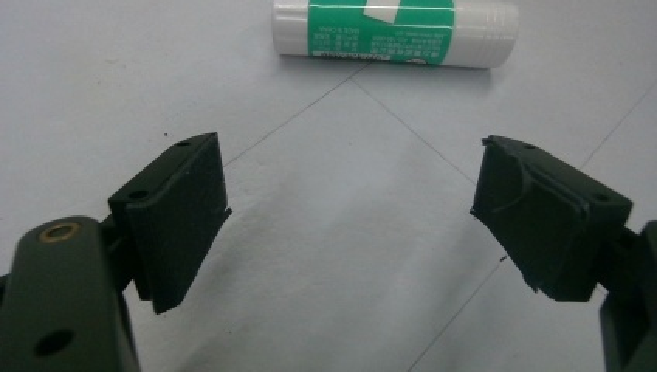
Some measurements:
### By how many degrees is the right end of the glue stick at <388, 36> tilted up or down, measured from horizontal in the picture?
down by 2 deg

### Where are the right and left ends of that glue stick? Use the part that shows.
<515, 41> and <273, 33>

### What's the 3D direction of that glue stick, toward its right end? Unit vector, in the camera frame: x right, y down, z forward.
[1.00, 0.05, -0.05]

